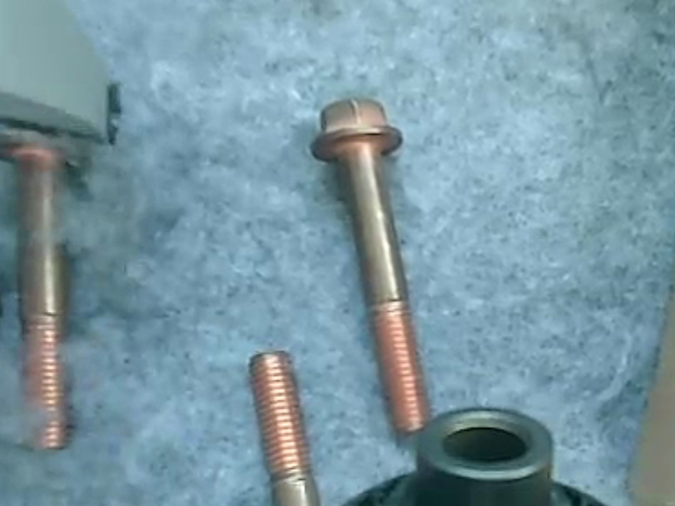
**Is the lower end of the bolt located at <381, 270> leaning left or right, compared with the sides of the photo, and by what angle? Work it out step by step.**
Ends: lower <414, 432>; upper <347, 99>
Result: 11° right

